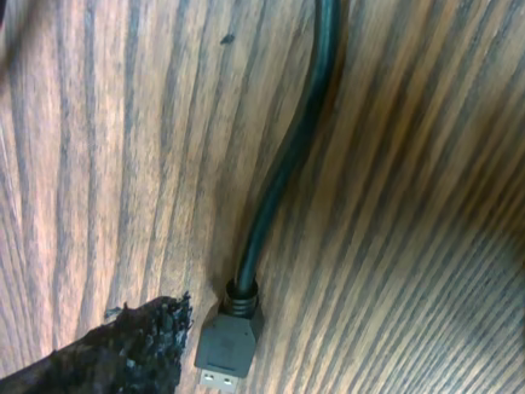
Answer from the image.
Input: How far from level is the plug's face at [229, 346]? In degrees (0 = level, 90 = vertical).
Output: 11°
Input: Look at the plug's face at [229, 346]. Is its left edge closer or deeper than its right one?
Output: deeper
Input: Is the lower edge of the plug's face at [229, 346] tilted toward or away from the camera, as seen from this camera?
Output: away
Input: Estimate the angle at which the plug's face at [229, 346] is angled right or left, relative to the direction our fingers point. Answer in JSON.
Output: {"direction": "right", "degrees": 1}
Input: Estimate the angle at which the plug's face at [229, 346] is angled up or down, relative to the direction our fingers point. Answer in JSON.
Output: {"direction": "down", "degrees": 1}
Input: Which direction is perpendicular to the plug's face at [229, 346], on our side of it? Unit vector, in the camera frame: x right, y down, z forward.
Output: [-0.25, 0.47, -0.85]
